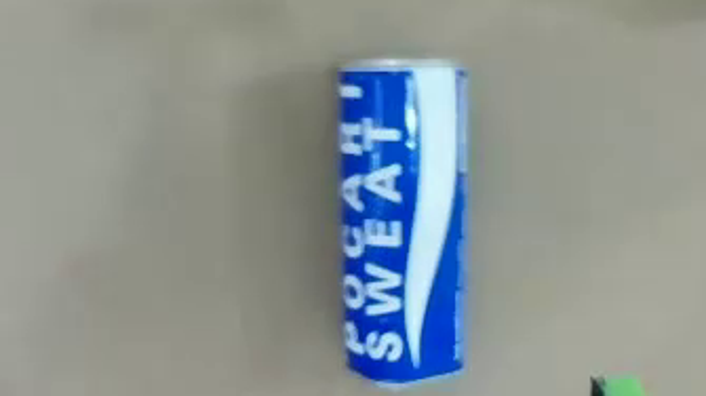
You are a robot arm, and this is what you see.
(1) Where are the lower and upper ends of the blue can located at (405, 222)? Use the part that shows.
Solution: (403, 384) and (405, 60)
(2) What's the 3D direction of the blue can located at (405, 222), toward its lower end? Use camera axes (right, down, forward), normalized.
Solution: [0.01, 0.98, 0.17]
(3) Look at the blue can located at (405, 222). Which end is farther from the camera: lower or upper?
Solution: the lower end
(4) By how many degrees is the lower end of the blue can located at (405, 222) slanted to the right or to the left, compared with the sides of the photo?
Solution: 0 deg
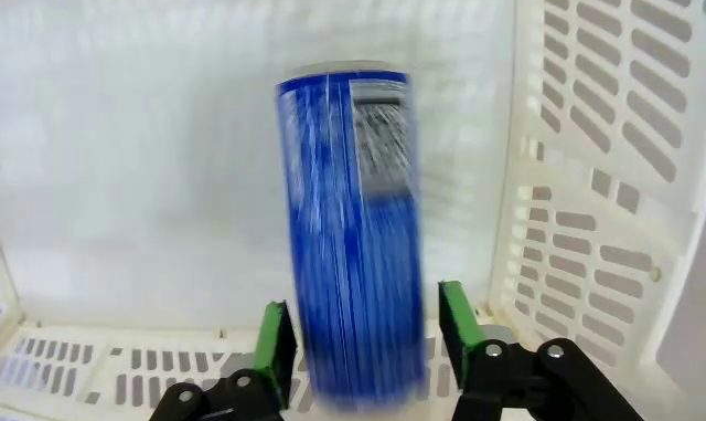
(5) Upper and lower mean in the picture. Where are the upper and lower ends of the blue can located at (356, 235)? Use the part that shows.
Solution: (346, 64) and (367, 406)
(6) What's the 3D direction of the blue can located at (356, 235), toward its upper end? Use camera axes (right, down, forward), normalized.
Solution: [-0.06, -0.99, -0.10]
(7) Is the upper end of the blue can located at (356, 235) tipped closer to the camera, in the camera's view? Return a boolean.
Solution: true
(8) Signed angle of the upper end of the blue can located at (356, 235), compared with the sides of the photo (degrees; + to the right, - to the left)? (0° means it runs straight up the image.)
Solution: -4
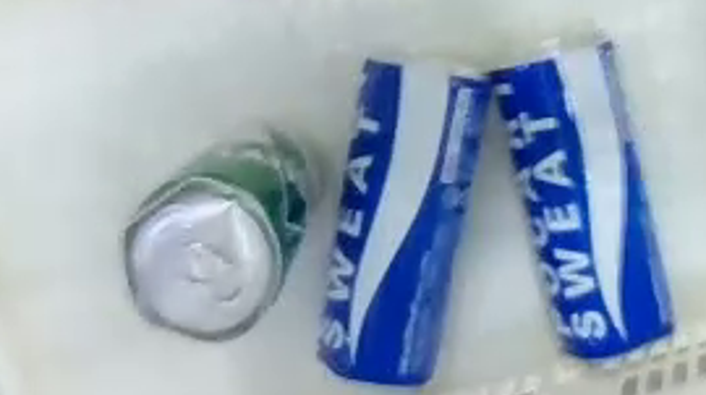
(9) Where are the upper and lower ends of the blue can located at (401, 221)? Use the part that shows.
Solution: (428, 61) and (378, 382)
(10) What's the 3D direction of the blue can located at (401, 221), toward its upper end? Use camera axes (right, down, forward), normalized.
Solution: [0.14, -0.98, -0.14]
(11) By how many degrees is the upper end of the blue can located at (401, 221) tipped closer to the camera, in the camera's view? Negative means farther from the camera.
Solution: 9
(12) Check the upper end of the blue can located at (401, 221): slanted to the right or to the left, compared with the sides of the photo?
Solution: to the right
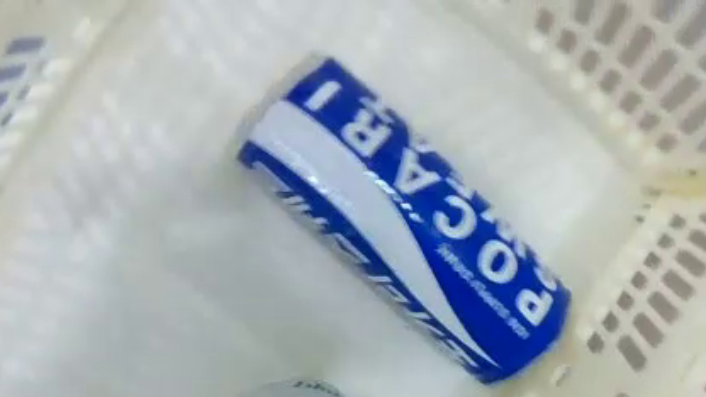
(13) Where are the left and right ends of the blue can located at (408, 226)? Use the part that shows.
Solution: (271, 101) and (536, 360)
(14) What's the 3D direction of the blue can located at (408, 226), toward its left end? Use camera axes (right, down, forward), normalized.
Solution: [-0.72, -0.69, -0.08]
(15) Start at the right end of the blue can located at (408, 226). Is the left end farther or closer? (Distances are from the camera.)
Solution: closer
